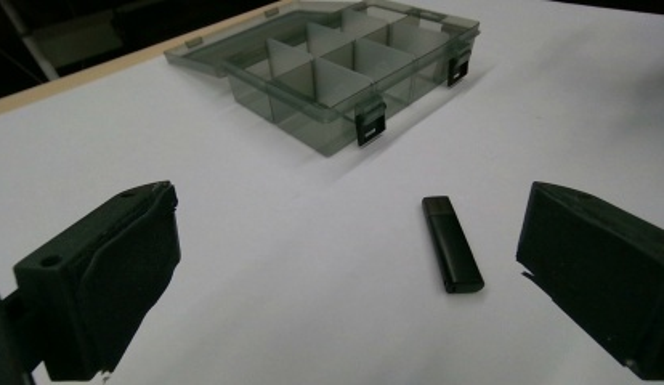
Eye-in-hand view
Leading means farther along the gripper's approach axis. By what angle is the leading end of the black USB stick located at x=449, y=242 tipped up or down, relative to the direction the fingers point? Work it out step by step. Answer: Ends: upper x=433, y=195; lower x=466, y=293
Axis, lower to upper (right, down, forward): [-0.04, -0.70, 0.72]
Fingers: [-0.02, -0.30, 0.95]
Result: Up by 27 degrees.
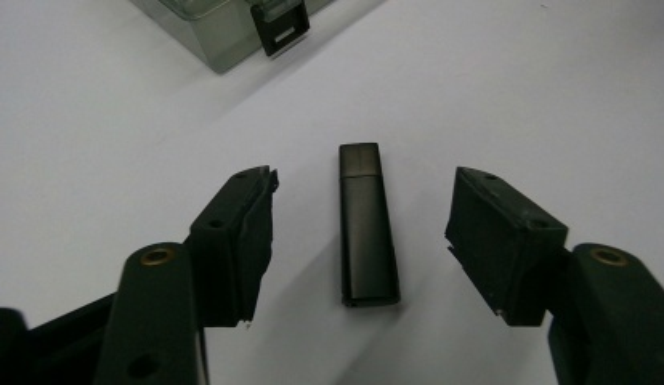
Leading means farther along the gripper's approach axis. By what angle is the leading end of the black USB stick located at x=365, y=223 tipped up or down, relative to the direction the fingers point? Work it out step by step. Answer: Ends: upper x=356, y=143; lower x=374, y=305
Axis, lower to upper (right, down, forward): [-0.06, -0.87, 0.49]
Fingers: [0.02, -0.30, 0.95]
Result: Up by 43 degrees.
